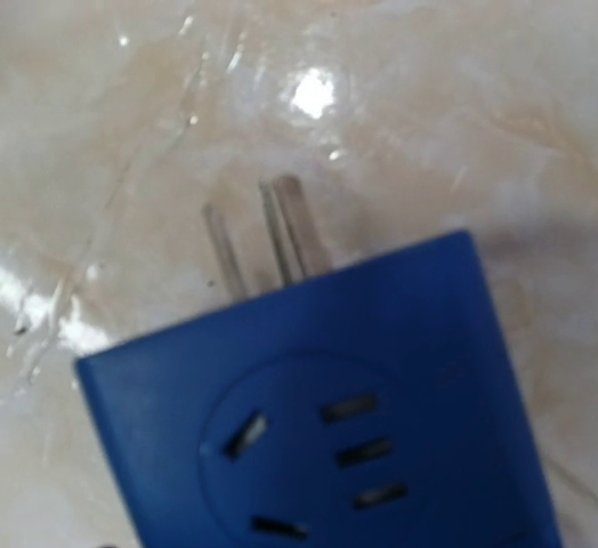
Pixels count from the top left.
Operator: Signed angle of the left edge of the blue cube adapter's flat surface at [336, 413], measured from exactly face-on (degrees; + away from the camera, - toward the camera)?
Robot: 1
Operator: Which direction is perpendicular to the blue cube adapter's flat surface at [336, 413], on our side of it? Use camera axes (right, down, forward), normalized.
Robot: (-0.08, -0.02, -1.00)
